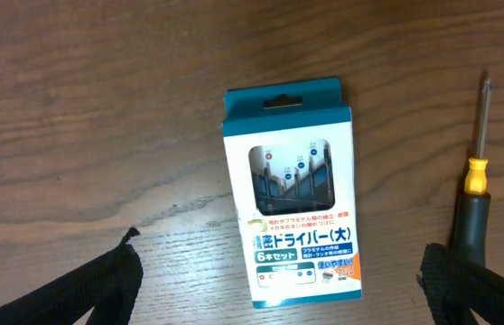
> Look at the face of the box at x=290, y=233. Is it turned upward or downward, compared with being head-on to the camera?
Downward.
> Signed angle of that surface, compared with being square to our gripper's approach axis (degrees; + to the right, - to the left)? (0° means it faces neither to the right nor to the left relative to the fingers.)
-1
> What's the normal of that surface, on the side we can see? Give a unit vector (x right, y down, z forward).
x=-0.11, y=0.24, z=-0.96
